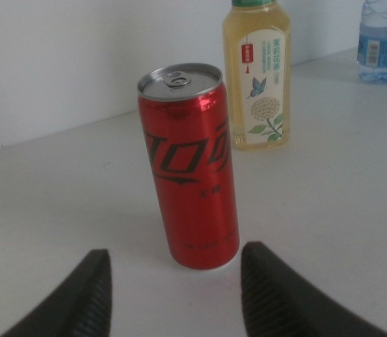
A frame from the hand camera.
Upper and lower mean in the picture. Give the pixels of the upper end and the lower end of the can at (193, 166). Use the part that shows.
(179, 63) and (206, 269)
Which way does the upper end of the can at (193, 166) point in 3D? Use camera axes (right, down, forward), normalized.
[-0.11, -0.79, -0.60]
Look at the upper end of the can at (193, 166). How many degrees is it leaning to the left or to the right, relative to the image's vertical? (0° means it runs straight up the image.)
Left by 8 degrees.
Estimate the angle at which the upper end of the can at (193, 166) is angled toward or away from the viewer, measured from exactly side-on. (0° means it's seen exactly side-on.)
Toward by 39 degrees.
